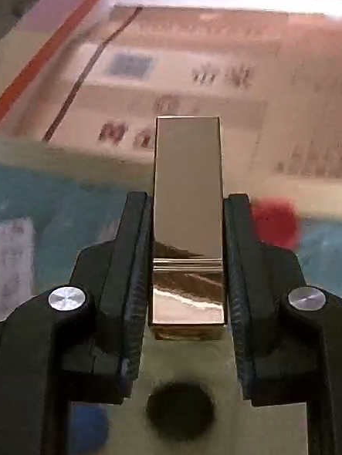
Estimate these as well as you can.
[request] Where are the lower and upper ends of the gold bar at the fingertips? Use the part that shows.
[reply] column 189, row 338 and column 186, row 116
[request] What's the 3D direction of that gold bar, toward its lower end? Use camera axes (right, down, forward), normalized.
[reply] (-0.01, 0.90, -0.44)
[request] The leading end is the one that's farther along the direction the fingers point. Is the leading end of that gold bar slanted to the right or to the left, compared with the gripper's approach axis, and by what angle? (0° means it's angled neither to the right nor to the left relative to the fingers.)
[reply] Left by 1°
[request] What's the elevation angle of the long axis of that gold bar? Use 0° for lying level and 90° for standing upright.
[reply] 9°
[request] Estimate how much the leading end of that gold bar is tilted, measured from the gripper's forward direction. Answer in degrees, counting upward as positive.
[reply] 32
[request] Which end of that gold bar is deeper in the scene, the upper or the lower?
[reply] Upper
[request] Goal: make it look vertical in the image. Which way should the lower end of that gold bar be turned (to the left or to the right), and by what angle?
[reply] Turn it left by 1°
